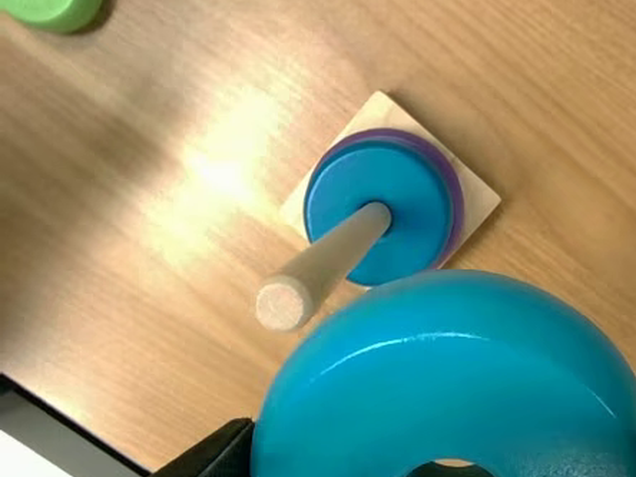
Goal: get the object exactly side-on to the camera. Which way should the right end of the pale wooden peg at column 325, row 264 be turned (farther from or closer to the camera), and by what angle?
Turn it 73° closer to the camera.
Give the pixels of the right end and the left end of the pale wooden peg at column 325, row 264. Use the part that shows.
column 385, row 206 and column 263, row 324
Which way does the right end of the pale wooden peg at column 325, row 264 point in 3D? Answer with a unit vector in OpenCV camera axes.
x=0.26, y=-0.20, z=0.94
